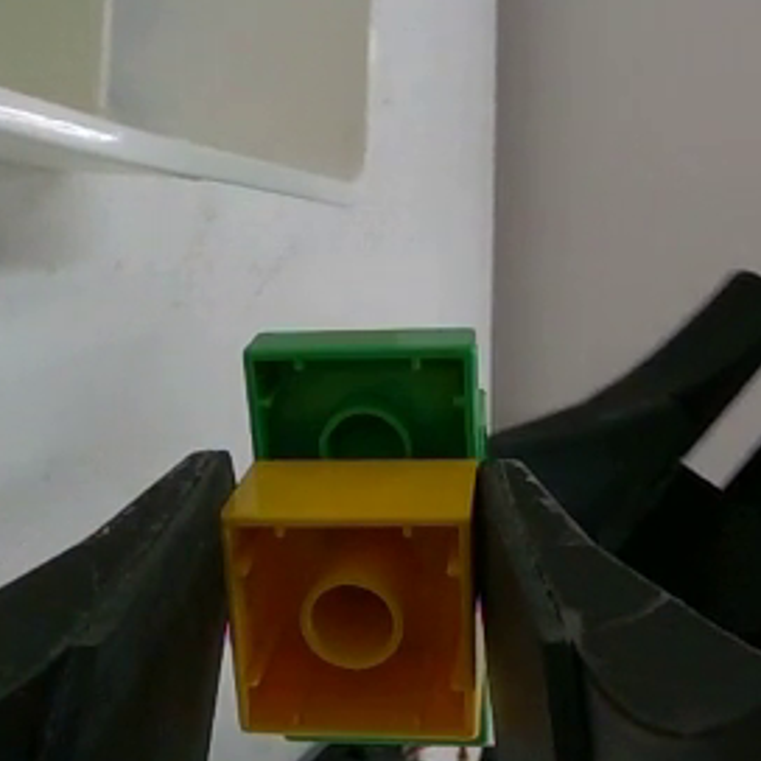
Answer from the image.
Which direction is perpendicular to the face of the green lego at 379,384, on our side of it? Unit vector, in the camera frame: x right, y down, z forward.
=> [-0.14, 0.30, -0.94]
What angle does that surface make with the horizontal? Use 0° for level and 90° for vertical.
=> 74°
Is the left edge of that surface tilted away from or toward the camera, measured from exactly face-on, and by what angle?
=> 8° away
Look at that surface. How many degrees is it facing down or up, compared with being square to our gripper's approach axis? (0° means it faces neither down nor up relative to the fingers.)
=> 34° up
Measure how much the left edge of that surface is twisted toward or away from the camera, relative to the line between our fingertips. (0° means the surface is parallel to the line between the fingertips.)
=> 6° away
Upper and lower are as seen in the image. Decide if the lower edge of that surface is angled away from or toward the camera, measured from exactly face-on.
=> Away
